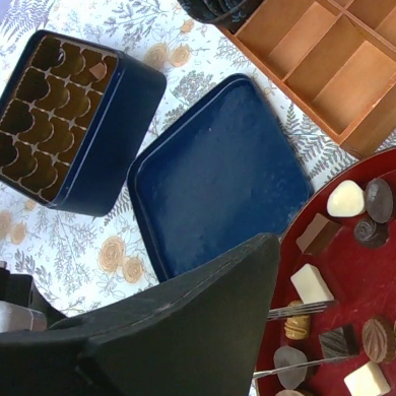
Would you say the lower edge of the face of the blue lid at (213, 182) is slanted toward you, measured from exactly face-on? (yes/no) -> Yes
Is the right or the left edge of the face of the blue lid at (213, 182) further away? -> Left
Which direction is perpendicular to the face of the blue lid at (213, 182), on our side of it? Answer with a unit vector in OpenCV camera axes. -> [-0.70, -0.21, -0.68]
